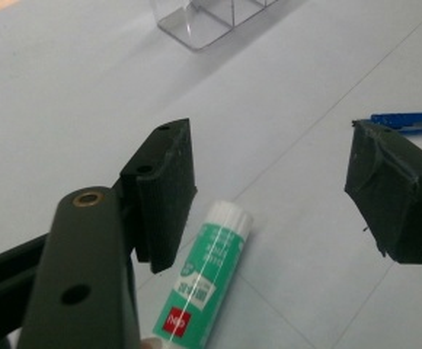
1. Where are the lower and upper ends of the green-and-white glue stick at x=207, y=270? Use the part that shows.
x=176, y=344 and x=235, y=206
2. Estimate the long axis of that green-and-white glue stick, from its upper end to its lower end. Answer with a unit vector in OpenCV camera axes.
(-0.40, 0.82, -0.41)
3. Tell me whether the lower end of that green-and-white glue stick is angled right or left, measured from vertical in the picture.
left
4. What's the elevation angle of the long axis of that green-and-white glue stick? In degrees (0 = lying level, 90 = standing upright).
0°
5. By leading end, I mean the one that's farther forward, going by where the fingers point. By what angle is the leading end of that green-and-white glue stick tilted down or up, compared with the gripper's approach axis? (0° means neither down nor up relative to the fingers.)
up by 43°
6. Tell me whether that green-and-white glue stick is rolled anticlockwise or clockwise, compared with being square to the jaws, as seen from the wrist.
clockwise
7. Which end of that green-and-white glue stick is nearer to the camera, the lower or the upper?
lower
